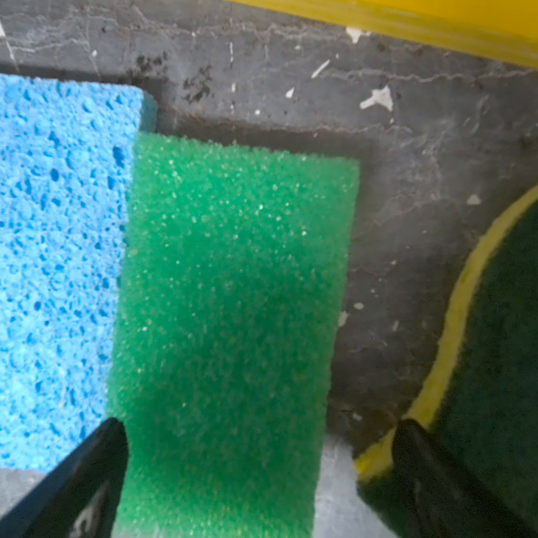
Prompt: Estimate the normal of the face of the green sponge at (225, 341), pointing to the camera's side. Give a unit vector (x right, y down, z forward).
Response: x=-0.05, y=0.08, z=-1.00

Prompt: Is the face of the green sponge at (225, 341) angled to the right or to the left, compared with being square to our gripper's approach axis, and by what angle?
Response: 5° left

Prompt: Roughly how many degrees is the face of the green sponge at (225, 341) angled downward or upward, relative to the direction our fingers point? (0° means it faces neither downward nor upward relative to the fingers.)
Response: 26° up

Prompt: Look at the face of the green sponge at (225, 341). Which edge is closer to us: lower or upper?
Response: upper

